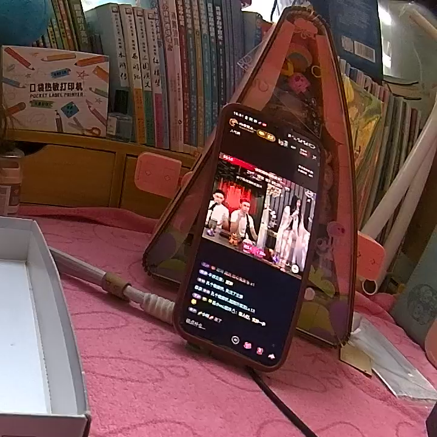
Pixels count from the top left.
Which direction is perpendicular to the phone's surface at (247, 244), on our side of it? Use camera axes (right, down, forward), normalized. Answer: (0.21, -0.29, -0.94)
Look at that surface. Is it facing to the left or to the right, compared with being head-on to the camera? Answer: to the right
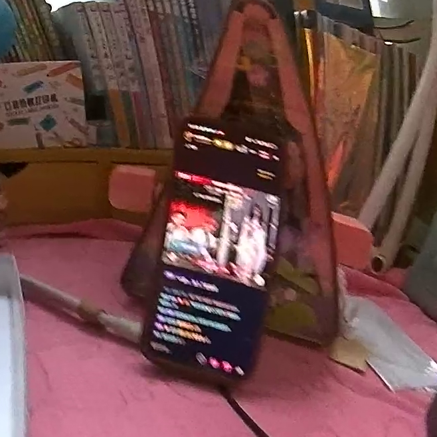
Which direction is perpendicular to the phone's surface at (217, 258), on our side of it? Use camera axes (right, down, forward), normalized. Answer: (0.10, -0.24, -0.97)
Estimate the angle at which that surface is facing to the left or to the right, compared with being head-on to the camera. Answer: 6° to the right
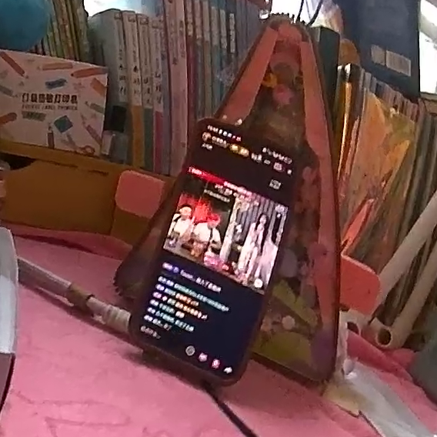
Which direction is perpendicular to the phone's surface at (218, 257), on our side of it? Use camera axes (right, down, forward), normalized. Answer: (0.13, -0.39, -0.91)
